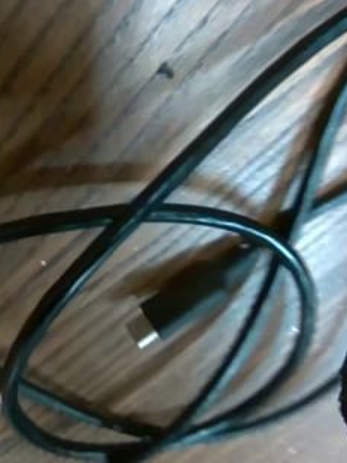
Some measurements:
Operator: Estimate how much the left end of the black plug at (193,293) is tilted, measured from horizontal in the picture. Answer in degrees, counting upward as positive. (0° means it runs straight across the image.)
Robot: -34
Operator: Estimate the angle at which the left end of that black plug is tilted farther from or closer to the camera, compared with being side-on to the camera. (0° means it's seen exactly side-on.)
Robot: closer by 6°
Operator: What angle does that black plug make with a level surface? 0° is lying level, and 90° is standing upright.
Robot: 11°
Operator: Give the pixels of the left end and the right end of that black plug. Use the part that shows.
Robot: (130,335) and (255,250)
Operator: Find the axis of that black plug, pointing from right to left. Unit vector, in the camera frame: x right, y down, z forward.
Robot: x=-0.82, y=0.56, z=-0.13
